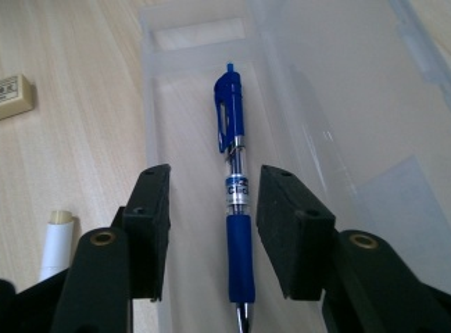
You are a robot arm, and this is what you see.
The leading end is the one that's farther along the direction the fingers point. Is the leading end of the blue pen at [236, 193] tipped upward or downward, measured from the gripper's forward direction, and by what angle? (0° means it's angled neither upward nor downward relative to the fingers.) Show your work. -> Ends: upper [226, 64]; lower [246, 332]
Axis, lower to upper (right, down, forward): (-0.06, -0.91, 0.40)
Fingers: (-0.13, -0.31, 0.94)
Result: Up by 48 degrees
